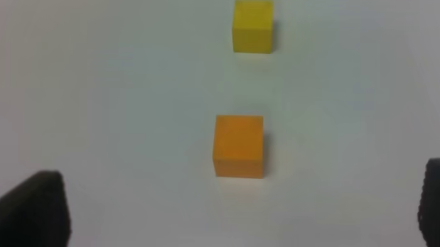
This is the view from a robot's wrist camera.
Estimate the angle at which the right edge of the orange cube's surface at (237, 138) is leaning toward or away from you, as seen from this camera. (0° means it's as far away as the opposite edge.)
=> toward by 4°
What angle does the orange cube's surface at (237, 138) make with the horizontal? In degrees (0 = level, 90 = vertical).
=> 2°
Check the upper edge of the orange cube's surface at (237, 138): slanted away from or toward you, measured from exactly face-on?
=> away
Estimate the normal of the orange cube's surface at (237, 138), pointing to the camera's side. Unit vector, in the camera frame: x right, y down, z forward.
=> x=-0.10, y=-0.48, z=-0.87
